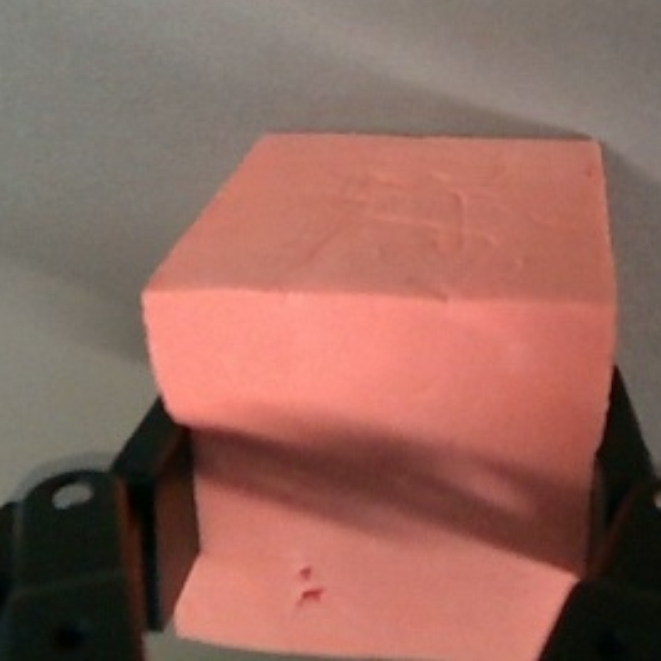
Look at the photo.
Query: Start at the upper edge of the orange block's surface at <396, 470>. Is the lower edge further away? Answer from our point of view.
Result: yes
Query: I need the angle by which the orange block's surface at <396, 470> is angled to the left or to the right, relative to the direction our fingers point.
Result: 5 degrees to the left
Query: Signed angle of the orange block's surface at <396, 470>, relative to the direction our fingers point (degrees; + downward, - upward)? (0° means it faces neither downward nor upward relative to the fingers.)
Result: 14
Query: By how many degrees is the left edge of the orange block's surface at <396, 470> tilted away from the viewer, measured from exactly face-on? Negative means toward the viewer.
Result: 10
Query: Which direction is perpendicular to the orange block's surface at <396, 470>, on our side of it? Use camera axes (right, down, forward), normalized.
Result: (-0.20, 0.55, -0.81)
